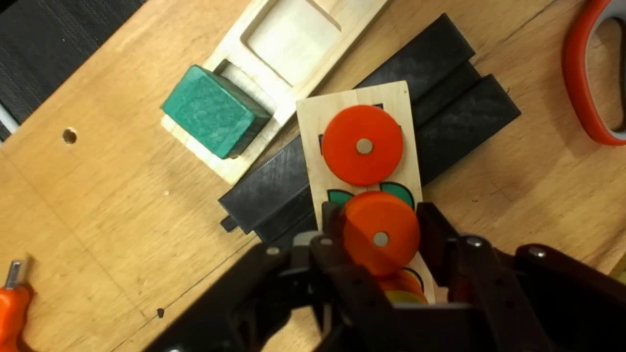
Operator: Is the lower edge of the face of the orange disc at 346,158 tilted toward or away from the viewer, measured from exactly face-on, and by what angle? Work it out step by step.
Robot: Normal (right, down, forward): x=-0.06, y=0.12, z=-0.99
Result: 4 degrees away from the viewer
